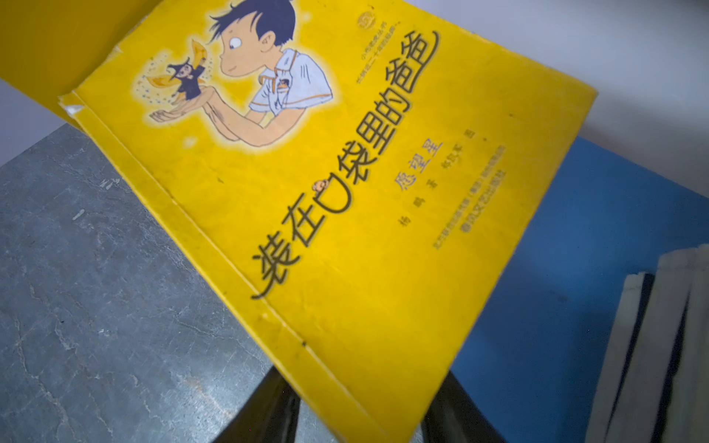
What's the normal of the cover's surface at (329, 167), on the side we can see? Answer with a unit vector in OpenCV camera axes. [-0.11, -0.32, -0.94]
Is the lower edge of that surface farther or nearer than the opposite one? nearer
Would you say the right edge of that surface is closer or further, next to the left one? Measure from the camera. closer
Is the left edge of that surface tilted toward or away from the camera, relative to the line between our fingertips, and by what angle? 6° away
